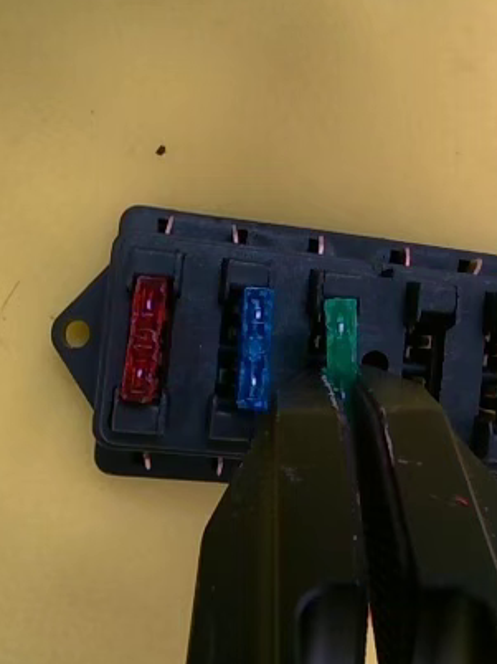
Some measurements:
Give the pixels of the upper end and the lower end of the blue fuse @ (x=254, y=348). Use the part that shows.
(x=258, y=287) and (x=251, y=409)
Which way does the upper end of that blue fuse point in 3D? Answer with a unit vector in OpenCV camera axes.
[0.06, -1.00, 0.03]
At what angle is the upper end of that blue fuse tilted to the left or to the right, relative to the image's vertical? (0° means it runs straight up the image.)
3° right
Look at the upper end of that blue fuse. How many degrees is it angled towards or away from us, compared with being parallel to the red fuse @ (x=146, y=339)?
2° towards
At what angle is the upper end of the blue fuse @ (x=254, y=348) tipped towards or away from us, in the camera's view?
0°
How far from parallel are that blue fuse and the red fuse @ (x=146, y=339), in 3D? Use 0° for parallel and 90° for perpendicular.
4°
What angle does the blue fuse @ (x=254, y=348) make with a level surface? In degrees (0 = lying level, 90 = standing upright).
2°
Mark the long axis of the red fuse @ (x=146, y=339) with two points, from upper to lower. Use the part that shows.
(x=153, y=276) and (x=138, y=403)
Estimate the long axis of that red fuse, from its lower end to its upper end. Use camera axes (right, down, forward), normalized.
[0.11, -0.99, 0.07]
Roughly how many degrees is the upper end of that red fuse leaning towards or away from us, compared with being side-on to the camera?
3° away
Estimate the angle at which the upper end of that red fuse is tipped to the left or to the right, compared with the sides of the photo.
7° right
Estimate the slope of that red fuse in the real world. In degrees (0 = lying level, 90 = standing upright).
4°
